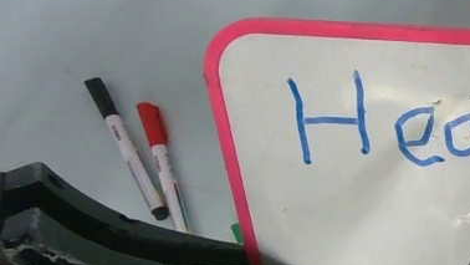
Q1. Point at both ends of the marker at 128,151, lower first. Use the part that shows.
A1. 162,219 and 92,78

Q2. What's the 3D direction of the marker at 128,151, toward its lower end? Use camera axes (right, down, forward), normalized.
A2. x=0.37, y=0.76, z=-0.54

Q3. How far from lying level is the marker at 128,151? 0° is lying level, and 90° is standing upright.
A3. 1 deg

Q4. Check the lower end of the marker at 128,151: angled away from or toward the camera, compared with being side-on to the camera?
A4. Toward

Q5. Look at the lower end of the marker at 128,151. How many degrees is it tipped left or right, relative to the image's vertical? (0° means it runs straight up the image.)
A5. 26 deg right

